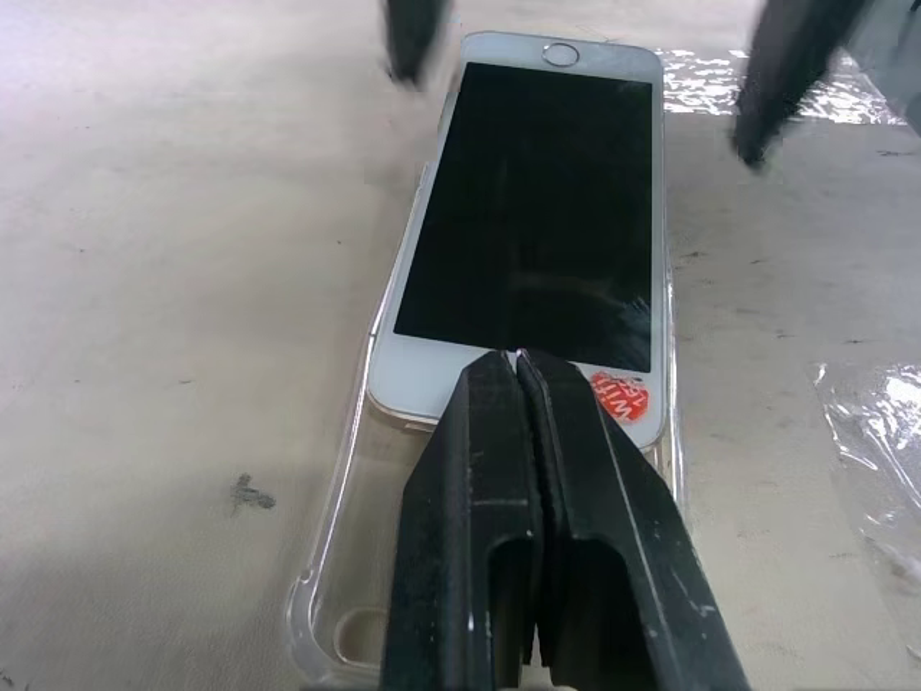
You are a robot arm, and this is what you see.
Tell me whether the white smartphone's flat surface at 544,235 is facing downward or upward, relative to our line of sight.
up

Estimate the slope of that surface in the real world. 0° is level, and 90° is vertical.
6 degrees

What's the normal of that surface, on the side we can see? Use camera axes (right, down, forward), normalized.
(0.01, -0.50, -0.86)

